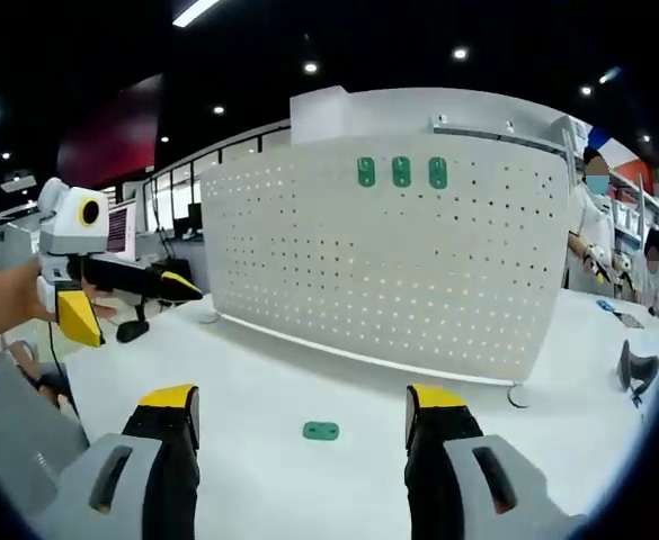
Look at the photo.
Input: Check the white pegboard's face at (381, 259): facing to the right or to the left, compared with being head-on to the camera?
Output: to the left
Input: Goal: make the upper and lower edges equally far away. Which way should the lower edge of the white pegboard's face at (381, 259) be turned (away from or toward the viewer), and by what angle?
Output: turn it toward the viewer by 12 degrees
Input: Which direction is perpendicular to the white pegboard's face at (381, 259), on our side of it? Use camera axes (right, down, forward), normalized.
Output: (-0.42, 0.24, -0.87)
